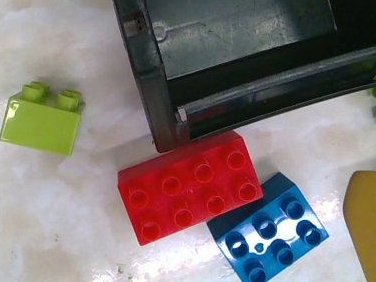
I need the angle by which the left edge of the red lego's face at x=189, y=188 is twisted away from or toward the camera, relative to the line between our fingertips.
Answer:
6° toward
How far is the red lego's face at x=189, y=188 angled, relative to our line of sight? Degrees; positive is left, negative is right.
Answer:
-12
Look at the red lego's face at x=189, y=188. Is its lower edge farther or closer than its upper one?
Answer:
farther
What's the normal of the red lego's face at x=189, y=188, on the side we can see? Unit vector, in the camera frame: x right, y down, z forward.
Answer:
[0.19, 0.19, -0.96]
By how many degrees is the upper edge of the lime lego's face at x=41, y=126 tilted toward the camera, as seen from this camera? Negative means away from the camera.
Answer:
12
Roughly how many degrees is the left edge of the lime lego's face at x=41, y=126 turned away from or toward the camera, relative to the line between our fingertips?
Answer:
6° toward
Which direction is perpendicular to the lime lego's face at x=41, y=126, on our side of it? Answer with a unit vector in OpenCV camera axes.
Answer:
[0.20, 0.24, -0.95]
